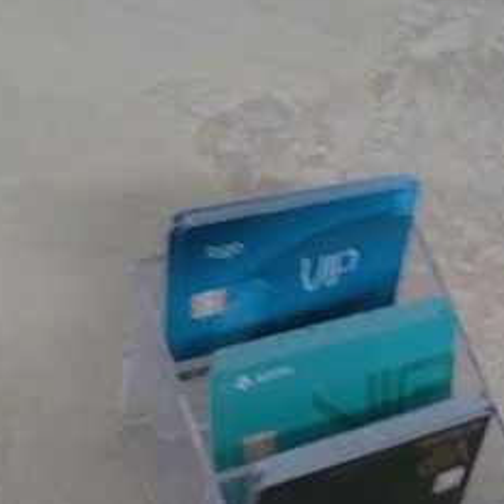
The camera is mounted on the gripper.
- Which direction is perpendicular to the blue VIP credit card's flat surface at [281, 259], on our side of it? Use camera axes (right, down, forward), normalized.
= [0.51, 0.41, -0.76]
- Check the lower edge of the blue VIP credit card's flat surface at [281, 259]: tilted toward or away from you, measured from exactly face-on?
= away from me
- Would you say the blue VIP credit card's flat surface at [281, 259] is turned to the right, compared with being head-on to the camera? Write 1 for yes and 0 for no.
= 1
